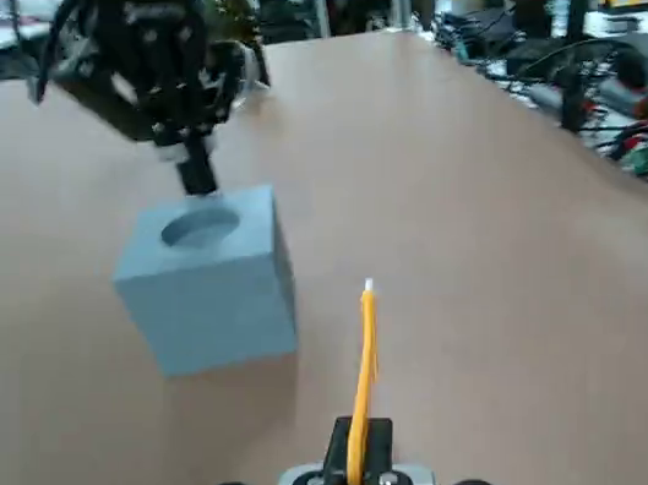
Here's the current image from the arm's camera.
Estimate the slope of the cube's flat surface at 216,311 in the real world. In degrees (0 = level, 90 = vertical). 87 degrees.
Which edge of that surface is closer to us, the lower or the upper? The upper edge.
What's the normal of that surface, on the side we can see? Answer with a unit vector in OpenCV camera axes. [0.10, 0.55, -0.83]
